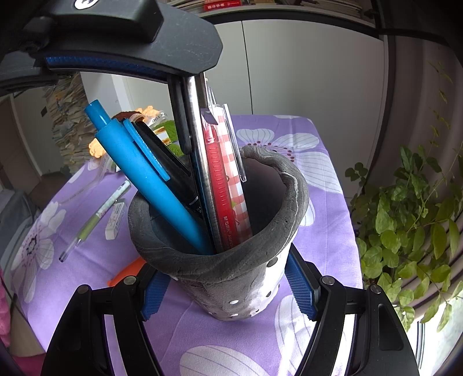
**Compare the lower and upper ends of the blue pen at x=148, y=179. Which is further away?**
lower

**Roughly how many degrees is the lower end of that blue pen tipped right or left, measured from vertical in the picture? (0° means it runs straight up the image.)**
right by 37°

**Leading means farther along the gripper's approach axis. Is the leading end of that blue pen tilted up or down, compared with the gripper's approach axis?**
down

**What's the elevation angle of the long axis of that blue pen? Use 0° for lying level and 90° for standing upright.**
73°

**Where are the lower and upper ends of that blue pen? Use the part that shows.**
x=211, y=253 and x=94, y=100

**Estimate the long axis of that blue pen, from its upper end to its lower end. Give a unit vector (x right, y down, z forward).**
x=0.39, y=0.74, z=0.55

